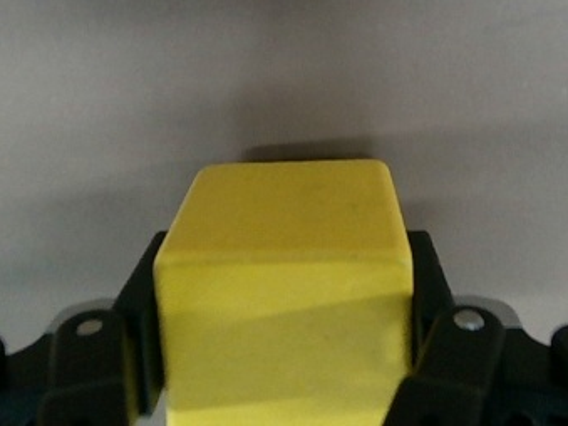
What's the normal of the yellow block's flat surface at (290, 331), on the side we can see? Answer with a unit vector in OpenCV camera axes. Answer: [-0.04, 0.48, -0.88]
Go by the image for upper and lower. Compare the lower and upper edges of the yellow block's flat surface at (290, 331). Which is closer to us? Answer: Upper.
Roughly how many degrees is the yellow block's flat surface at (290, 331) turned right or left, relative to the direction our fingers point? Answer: Right by 1°.
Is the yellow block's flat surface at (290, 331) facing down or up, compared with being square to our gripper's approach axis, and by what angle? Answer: Down by 6°.
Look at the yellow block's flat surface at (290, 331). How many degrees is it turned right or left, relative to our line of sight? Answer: Left by 2°.
